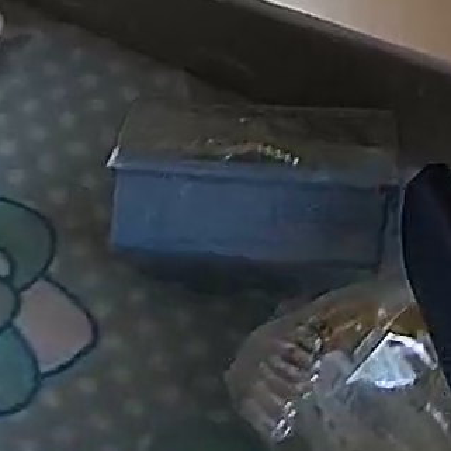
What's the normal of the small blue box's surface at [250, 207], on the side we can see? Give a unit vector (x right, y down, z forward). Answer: x=-0.21, y=0.07, z=-0.97
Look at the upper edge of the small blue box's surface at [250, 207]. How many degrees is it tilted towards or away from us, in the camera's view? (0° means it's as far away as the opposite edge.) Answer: towards by 3°
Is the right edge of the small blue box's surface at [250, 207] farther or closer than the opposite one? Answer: closer
